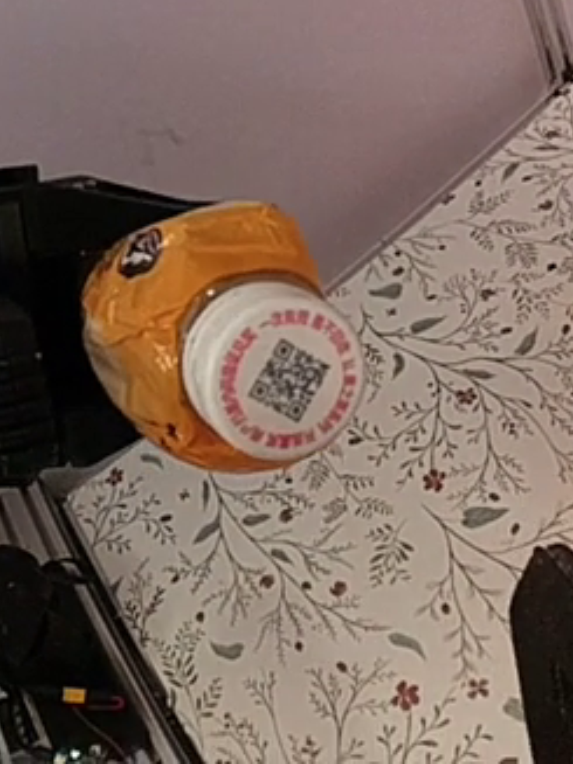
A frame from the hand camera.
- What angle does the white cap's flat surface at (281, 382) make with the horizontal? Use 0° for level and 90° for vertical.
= 62 deg
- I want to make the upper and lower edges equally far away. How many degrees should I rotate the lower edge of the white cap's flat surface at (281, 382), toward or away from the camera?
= turn it toward the camera by 12 deg
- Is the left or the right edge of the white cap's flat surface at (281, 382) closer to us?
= the left edge
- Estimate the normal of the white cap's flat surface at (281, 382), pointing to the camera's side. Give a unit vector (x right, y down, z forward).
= x=0.23, y=0.20, z=-0.95
